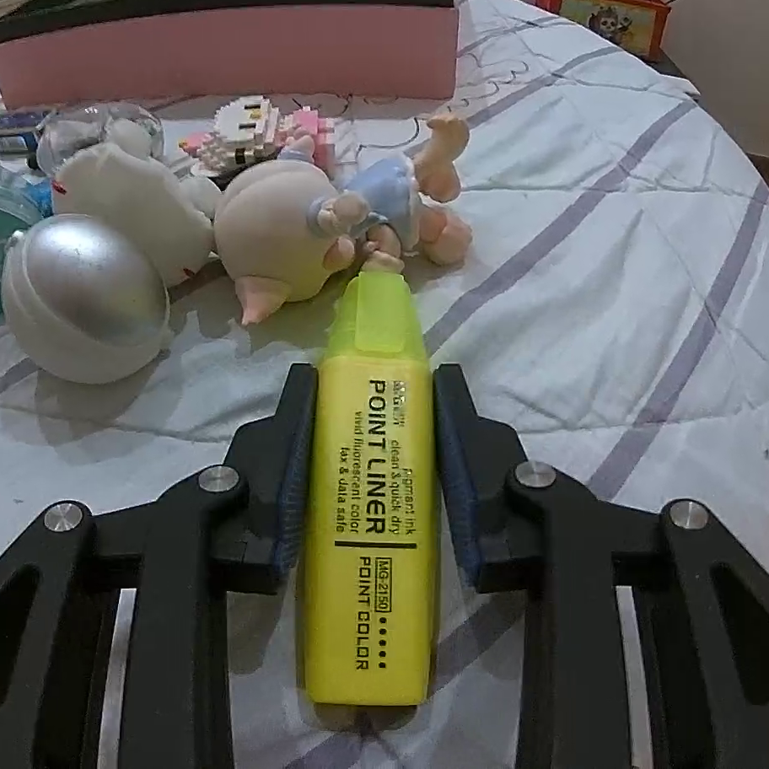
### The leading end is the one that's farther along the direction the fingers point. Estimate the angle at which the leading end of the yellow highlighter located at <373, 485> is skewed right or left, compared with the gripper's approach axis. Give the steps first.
Ends: upper <376, 250>; lower <370, 714>
Axis, lower to upper (right, down, forward): [0.00, -0.89, 0.46]
Fingers: [-0.03, -0.49, 0.87]
Result: Right by 1 deg.

